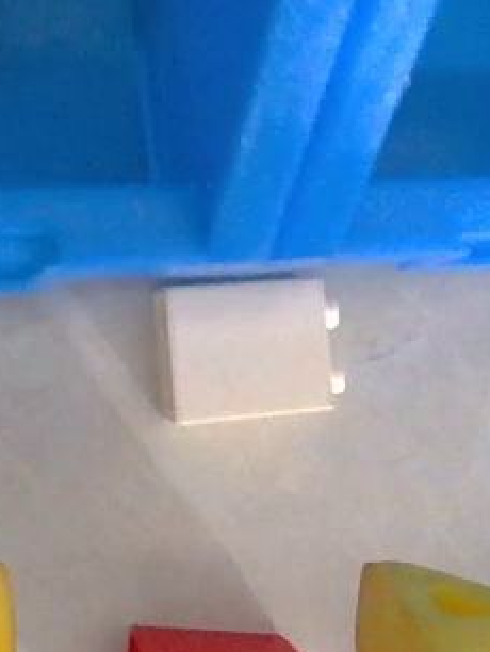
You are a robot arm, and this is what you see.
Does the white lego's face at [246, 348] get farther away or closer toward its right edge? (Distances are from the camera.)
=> Farther away.
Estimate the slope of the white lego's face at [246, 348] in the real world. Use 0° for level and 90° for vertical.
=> 1°.
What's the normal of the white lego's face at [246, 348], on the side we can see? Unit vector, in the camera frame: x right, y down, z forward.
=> (0.30, -0.02, -0.95)
